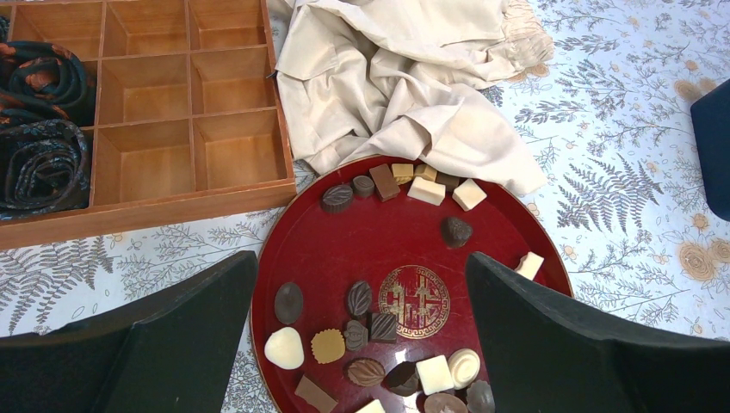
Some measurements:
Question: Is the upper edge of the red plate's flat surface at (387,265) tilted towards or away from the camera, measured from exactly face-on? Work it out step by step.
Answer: Normal (right, down, forward): x=0.12, y=-0.39, z=-0.91
Result: Away from the camera.

